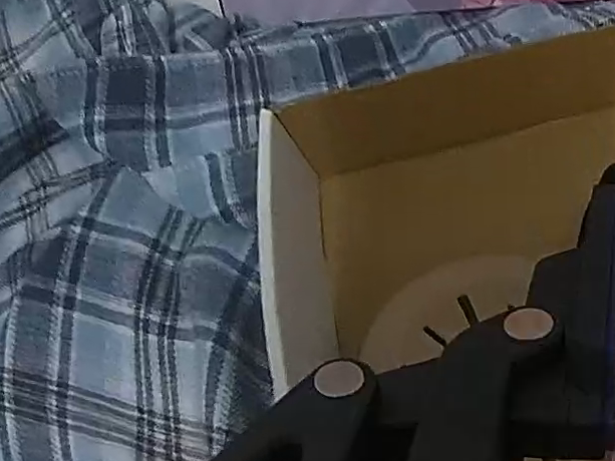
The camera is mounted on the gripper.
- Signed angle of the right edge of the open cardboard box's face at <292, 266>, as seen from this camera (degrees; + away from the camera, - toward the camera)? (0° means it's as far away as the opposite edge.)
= 67
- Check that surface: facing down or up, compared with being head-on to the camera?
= up
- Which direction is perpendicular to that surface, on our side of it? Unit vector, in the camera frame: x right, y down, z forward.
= x=0.91, y=-0.24, z=-0.34
